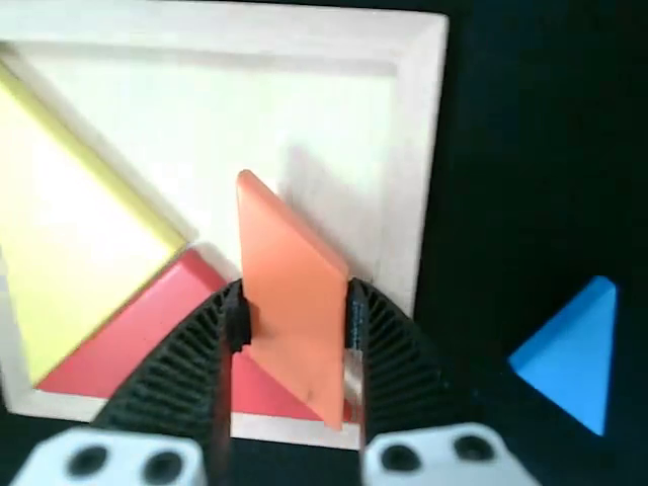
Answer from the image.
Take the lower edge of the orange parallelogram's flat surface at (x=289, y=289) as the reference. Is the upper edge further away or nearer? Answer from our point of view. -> nearer
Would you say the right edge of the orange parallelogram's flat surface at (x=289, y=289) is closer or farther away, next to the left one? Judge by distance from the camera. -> closer
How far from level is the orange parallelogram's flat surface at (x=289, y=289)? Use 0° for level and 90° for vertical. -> 6°
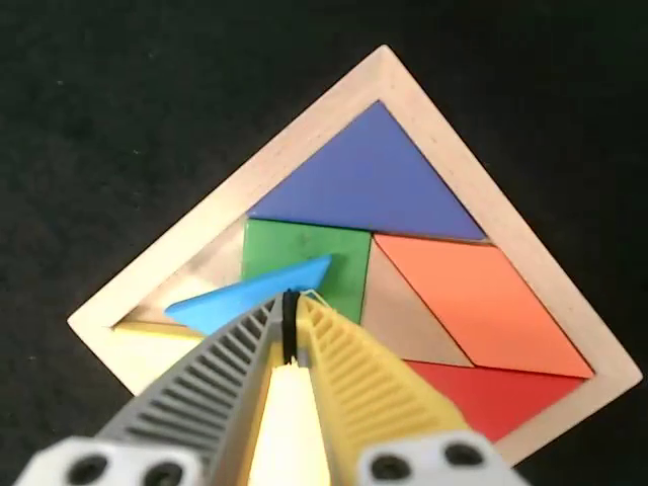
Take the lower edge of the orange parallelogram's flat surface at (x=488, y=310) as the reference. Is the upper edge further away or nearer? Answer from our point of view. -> nearer
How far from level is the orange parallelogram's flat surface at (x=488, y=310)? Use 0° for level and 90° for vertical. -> 1°
